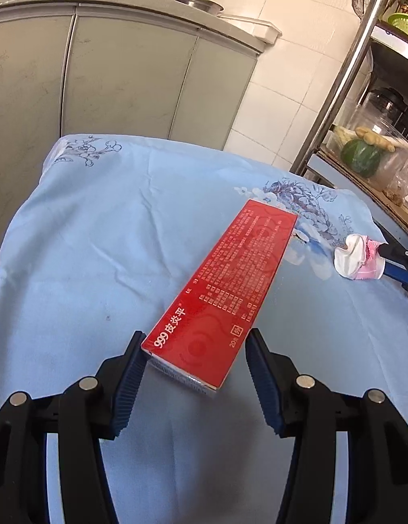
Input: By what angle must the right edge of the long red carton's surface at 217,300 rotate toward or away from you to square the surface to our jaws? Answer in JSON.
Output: {"turn": "toward", "degrees": 3}
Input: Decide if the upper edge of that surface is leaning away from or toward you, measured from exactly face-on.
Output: away
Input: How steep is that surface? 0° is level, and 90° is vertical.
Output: 13°
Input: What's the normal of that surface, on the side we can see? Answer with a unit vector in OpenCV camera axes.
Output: x=0.08, y=-0.64, z=-0.76
